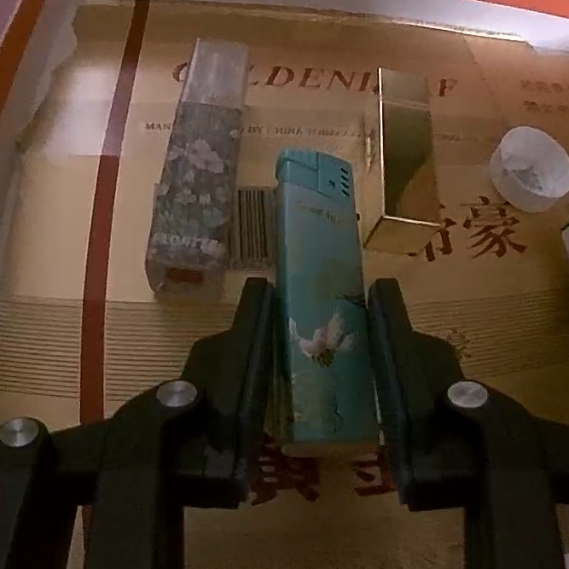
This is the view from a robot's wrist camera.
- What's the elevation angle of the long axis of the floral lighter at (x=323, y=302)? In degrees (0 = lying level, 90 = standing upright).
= 0°.
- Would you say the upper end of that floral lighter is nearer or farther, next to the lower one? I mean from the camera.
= Farther.
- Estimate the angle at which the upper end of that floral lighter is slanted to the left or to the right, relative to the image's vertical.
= 5° to the left.
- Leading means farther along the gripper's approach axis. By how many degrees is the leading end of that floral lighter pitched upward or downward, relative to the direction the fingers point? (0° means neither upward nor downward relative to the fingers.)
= 36° upward.
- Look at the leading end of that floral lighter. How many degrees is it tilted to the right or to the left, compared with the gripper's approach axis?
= 5° to the left.
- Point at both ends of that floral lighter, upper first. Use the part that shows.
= (x=311, y=148) and (x=335, y=456)
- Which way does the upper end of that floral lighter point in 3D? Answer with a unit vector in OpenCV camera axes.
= [-0.03, -0.91, 0.42]
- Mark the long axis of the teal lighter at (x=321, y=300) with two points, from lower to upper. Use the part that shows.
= (x=333, y=452) and (x=310, y=147)
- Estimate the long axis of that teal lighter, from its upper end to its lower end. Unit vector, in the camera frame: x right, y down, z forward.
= [0.03, 0.91, -0.42]
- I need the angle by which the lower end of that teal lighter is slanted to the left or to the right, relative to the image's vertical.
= 4° to the right.
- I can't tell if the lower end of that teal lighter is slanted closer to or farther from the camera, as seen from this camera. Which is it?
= Closer to the camera.
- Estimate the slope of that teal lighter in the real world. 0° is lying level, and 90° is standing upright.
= 0°.
